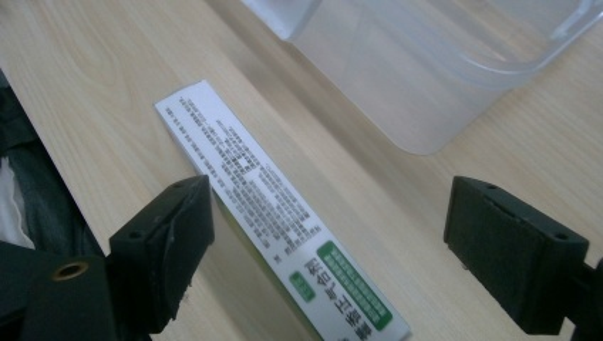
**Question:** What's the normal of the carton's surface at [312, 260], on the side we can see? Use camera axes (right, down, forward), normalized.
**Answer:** x=0.07, y=-0.40, z=-0.92

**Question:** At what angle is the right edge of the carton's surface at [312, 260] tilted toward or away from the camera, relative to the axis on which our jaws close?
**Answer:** 3 degrees away

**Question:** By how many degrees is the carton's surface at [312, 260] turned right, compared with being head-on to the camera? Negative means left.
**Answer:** 6

